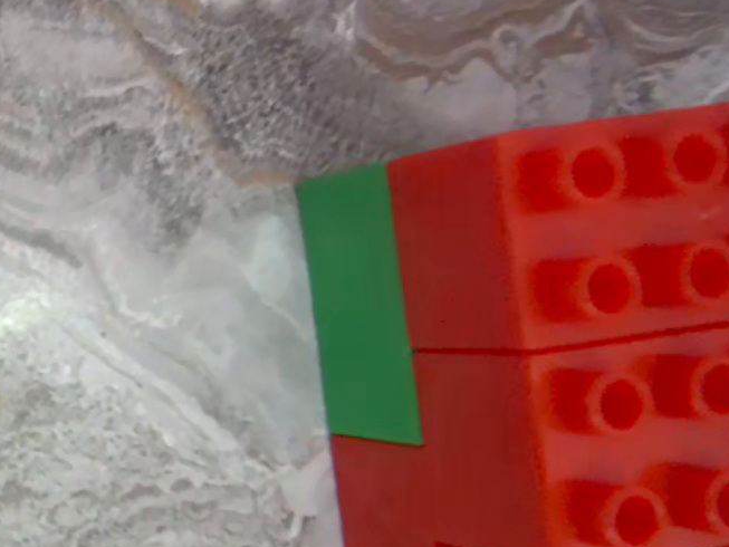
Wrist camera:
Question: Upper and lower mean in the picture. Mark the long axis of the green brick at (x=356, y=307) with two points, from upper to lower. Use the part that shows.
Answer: (x=343, y=171) and (x=369, y=444)

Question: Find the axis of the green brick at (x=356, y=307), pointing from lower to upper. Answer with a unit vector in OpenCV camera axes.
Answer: [-0.10, -0.99, -0.06]

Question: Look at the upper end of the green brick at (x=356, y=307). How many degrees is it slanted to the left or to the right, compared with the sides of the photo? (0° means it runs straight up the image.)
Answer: Left by 6 degrees.

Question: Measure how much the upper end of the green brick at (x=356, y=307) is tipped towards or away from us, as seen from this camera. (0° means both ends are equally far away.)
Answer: Towards by 5 degrees.

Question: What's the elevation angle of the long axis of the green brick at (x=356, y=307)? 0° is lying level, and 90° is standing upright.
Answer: 2 degrees.

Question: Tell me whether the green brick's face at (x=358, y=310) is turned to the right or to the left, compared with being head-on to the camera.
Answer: Left.

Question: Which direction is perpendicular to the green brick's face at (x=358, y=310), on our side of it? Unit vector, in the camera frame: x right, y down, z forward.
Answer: [-0.71, 0.11, -0.69]

